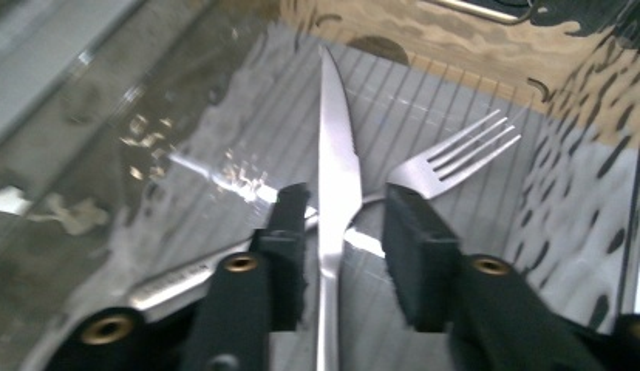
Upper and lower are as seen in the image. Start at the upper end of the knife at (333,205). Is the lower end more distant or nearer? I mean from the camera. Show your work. Ends: lower (327,370); upper (339,48)
Axis, upper to lower (right, down, forward): (-0.05, 0.93, -0.37)
Result: nearer
